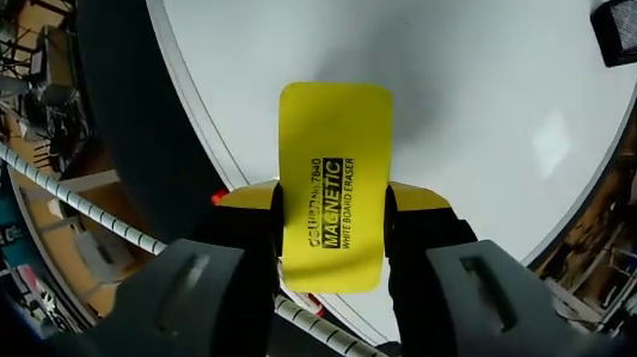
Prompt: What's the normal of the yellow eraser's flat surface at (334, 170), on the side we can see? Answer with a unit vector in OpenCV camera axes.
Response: (-0.03, 0.20, -0.98)

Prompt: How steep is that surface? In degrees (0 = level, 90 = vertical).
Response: 6 deg

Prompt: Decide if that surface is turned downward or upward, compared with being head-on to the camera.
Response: Downward

